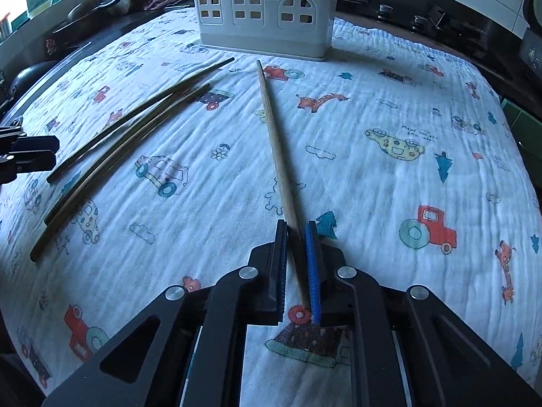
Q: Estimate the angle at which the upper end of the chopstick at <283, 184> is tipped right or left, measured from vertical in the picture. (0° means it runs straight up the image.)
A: 12° left
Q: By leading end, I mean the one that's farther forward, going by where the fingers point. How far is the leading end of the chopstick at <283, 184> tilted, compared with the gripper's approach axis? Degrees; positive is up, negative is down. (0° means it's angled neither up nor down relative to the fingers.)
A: 38
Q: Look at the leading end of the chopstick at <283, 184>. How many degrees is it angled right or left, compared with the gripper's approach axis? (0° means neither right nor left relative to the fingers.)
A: 14° left
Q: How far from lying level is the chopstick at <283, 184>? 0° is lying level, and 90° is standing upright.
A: 1°
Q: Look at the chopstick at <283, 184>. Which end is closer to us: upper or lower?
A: lower
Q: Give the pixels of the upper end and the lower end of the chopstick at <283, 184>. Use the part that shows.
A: <258, 60> and <310, 307>
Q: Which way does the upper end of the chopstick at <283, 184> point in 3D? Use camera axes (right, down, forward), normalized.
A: (-0.14, -0.86, 0.49)
